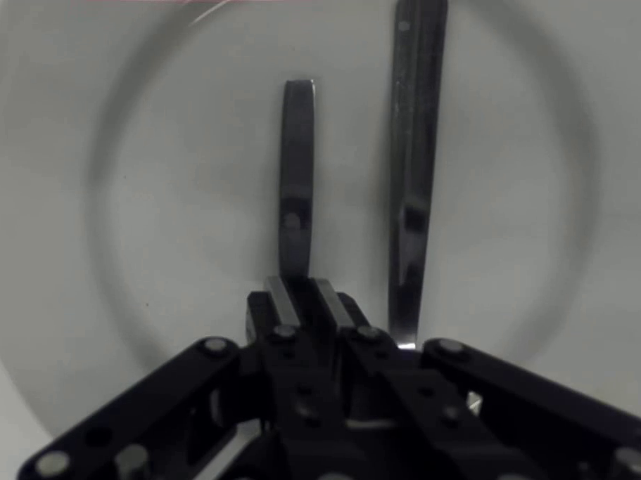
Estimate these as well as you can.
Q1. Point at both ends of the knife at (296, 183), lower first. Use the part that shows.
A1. (294, 281) and (298, 79)

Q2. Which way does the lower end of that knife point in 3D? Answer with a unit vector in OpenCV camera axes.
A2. [-0.02, 1.00, 0.06]

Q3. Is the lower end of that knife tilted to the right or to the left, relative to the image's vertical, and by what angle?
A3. 1° left

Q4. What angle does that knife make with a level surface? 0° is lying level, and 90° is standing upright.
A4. 4°

